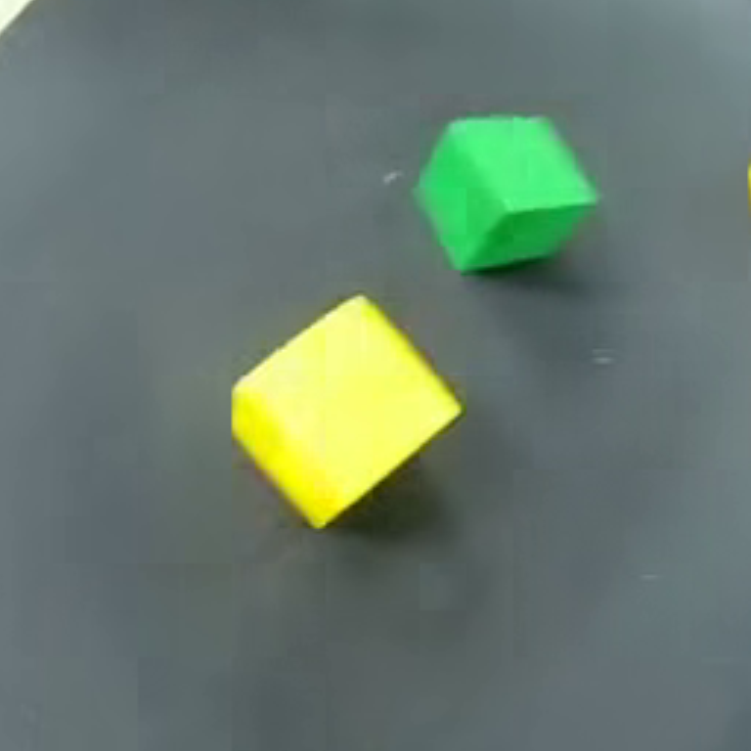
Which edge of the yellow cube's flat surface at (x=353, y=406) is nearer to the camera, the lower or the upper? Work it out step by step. Normal (right, down, forward): (0.20, -0.33, -0.92)
Result: The lower edge
